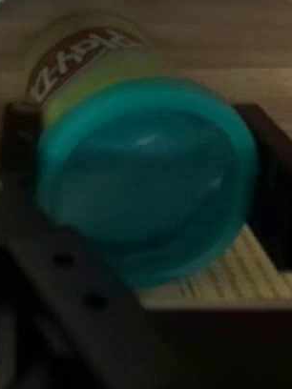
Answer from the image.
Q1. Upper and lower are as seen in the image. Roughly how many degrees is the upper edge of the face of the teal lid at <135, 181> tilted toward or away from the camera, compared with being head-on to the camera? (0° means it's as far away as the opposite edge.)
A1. 27 degrees toward

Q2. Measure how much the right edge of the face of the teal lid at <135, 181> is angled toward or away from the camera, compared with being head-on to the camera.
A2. 9 degrees away

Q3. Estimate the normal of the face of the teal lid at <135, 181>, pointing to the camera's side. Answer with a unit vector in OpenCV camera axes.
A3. x=0.16, y=0.46, z=-0.88

